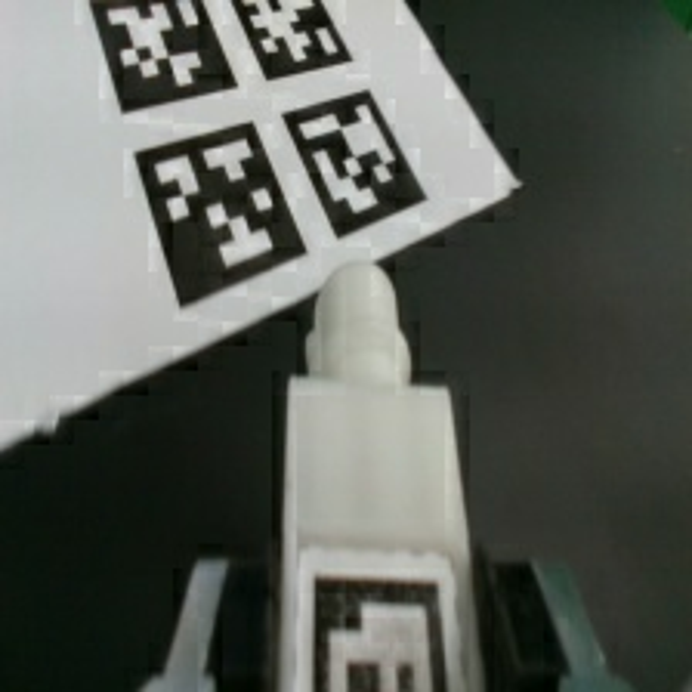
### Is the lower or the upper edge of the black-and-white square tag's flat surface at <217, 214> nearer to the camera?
The lower edge.

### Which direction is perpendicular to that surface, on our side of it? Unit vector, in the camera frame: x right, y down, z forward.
(0.22, -0.65, -0.73)

